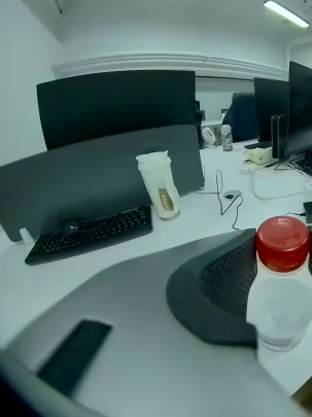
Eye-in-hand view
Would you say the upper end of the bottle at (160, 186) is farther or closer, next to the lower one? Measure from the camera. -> Closer
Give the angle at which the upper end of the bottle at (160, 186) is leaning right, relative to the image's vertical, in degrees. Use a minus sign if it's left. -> -19
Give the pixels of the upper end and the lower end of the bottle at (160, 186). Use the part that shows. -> (150, 152) and (173, 218)
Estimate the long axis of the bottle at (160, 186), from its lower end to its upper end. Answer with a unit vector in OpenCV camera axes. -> [-0.35, -0.85, -0.40]
